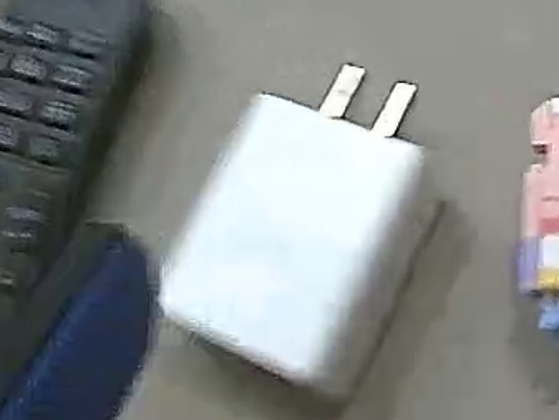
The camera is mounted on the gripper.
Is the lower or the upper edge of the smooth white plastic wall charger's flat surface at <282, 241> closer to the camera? The lower edge
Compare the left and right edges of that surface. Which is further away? The left edge
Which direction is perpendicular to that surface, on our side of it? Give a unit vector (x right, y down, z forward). [-0.33, -0.35, -0.88]
